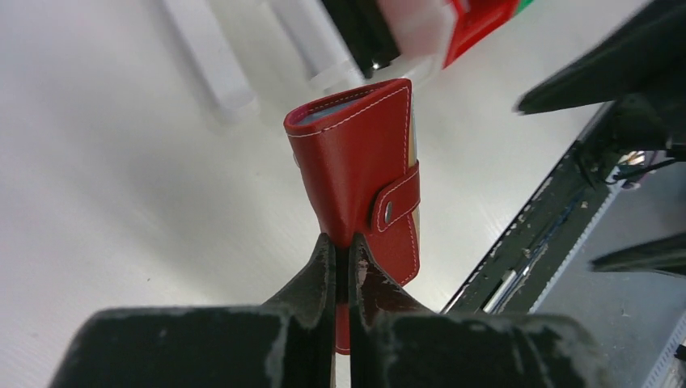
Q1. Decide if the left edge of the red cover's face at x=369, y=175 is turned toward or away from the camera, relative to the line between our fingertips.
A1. toward

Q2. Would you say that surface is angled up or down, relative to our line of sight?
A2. down

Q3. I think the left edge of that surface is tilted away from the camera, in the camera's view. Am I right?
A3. nope

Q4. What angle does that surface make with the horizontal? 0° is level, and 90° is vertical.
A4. 29 degrees

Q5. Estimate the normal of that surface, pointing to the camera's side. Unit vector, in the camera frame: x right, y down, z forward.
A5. x=0.76, y=0.23, z=-0.60

